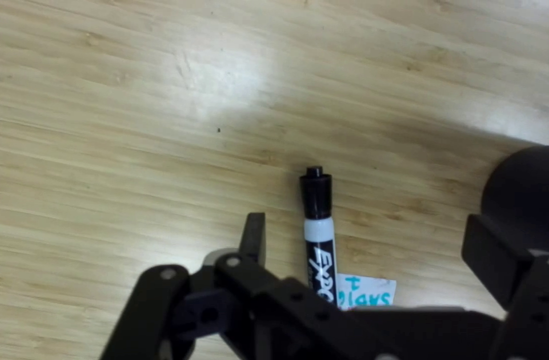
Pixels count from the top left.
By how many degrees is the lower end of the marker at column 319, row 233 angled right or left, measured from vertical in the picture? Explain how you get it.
Ends: lower column 323, row 305; upper column 315, row 166
Result: 3° right.
